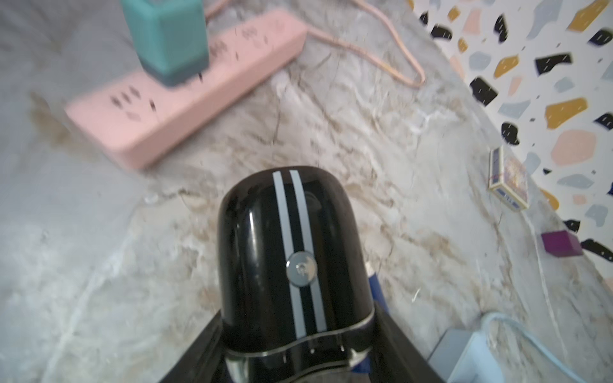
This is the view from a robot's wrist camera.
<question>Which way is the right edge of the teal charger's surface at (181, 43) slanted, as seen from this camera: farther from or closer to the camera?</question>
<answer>farther</answer>
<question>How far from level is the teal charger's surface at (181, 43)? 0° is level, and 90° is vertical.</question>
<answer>81°</answer>
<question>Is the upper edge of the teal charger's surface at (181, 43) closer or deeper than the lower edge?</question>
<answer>closer</answer>
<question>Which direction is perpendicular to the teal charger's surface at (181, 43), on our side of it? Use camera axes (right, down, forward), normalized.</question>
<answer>[0.80, 0.60, -0.07]</answer>
